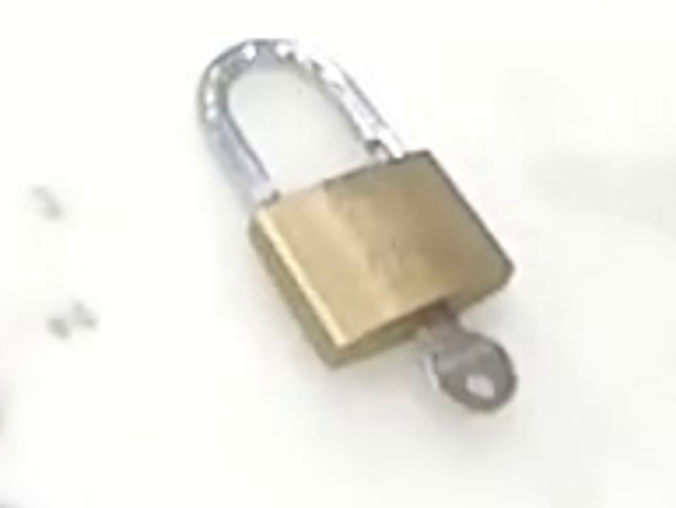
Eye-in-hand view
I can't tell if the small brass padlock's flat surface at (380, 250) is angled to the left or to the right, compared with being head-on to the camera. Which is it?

Right.

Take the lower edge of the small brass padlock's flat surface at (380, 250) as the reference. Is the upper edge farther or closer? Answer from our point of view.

Farther.

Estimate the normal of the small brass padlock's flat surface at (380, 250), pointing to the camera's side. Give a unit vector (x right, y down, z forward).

[0.17, -0.61, -0.77]

